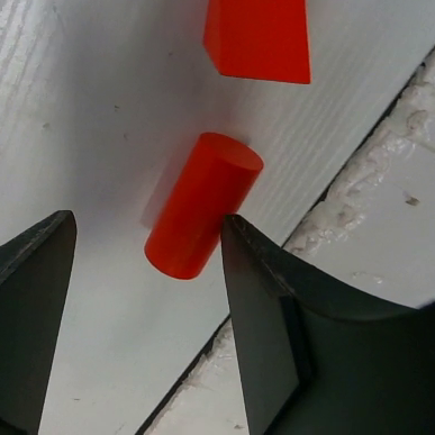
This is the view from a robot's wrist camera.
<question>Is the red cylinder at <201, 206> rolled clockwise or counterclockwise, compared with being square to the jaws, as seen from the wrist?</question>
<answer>CW</answer>
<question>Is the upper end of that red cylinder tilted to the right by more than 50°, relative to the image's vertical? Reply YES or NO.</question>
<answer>NO</answer>
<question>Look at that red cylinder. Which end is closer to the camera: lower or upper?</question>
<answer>upper</answer>
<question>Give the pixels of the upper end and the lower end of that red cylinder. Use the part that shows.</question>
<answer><236, 140> and <166, 273></answer>
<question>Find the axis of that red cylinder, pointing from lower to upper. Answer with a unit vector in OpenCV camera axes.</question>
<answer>[0.44, -0.78, -0.44]</answer>
